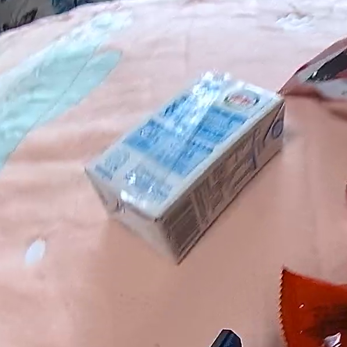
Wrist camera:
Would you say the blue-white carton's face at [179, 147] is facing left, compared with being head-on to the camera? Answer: Yes.
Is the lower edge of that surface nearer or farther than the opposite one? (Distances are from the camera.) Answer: Nearer.
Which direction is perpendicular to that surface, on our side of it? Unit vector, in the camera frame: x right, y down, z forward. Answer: x=-0.21, y=-0.68, z=-0.70
